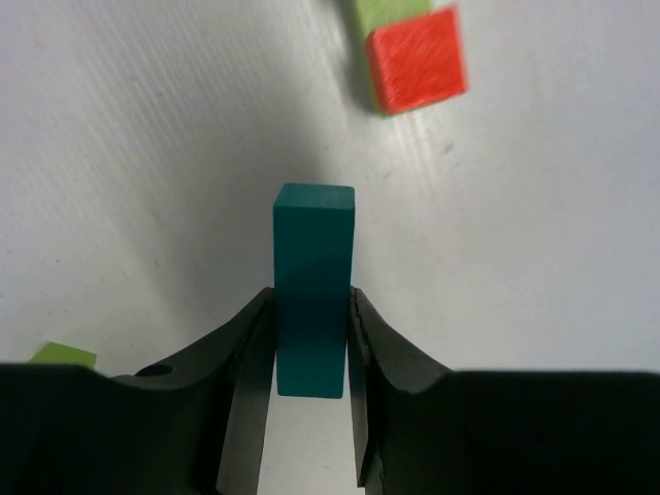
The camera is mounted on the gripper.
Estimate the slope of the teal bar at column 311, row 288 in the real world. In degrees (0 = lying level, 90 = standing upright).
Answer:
2°.
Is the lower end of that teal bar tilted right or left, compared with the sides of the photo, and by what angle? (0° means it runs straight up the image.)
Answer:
Left by 2°.
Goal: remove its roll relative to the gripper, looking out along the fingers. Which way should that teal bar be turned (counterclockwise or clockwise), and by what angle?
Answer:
Turn it counterclockwise by 3°.
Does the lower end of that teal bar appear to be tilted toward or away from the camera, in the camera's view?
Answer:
Away.
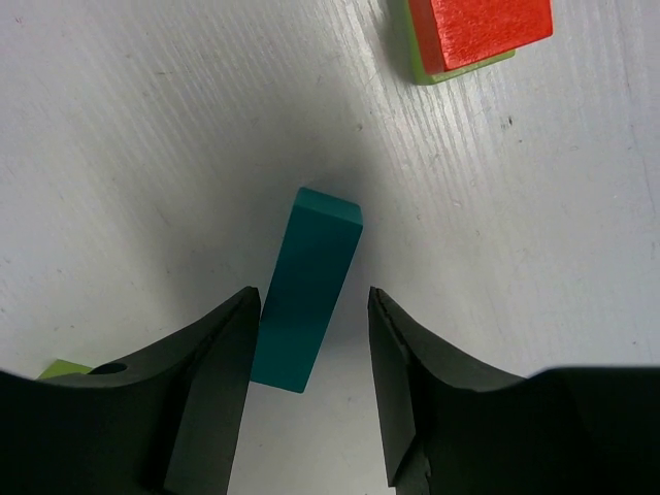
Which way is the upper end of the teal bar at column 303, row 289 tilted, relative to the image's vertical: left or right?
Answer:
Right.
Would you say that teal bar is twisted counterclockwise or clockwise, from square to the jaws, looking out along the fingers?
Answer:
Clockwise.
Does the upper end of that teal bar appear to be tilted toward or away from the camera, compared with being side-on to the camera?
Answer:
Toward.
